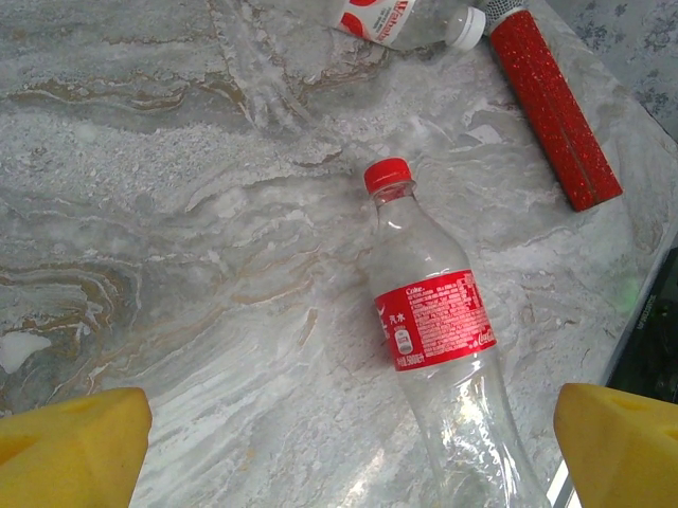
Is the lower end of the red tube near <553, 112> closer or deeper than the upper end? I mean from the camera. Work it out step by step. Ends: lower <598, 204>; upper <506, 18>
Axis, upper to lower (right, down, forward): [0.37, 0.92, -0.12]
Result: closer
